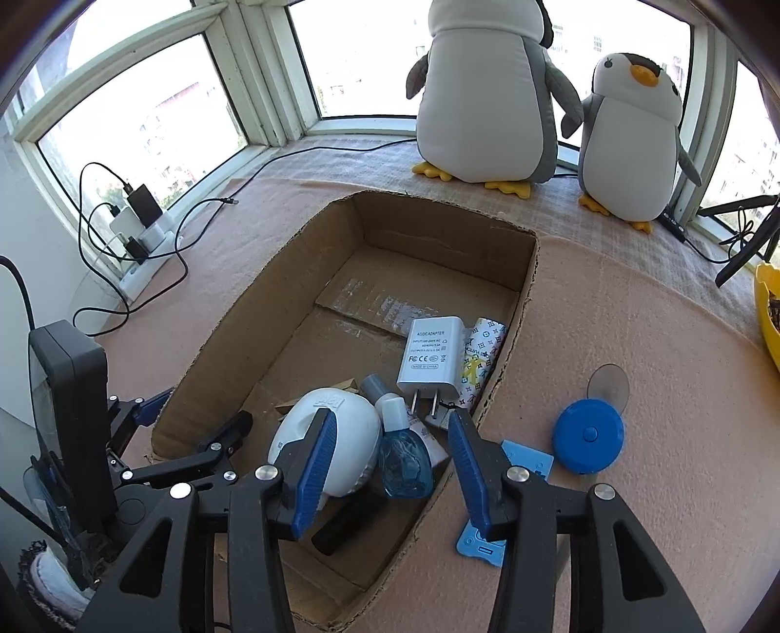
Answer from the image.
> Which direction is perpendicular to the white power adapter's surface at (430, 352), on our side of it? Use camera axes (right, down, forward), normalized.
x=-0.40, y=-0.60, z=-0.70
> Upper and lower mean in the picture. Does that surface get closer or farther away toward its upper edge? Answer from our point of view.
farther away
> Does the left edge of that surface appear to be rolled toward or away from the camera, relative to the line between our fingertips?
away
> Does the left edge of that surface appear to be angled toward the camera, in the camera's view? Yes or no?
no
